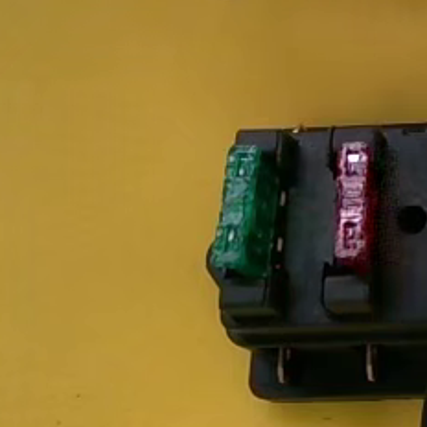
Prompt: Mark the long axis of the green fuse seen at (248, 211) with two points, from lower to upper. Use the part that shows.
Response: (238, 276) and (257, 146)

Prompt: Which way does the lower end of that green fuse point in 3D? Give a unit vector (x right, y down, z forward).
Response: [-0.14, 0.90, -0.41]

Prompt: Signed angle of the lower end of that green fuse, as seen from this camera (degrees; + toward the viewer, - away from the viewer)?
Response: 25

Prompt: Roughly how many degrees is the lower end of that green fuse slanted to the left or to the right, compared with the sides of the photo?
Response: to the left by 8 deg

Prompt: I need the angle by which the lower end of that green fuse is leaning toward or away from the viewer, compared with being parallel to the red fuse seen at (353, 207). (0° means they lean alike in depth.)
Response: toward the viewer by 4 deg

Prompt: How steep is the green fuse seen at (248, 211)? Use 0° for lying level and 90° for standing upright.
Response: 8 deg

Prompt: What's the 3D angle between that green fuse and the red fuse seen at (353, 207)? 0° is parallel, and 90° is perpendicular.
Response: 6 deg

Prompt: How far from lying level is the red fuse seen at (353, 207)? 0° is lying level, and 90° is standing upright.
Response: 2 deg

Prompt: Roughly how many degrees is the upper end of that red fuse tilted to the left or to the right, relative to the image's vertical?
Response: 0 deg

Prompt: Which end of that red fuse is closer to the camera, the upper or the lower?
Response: the lower end

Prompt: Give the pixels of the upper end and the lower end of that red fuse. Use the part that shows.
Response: (353, 142) and (353, 273)

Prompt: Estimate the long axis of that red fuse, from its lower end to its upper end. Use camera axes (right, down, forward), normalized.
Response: [0.06, -0.93, 0.35]

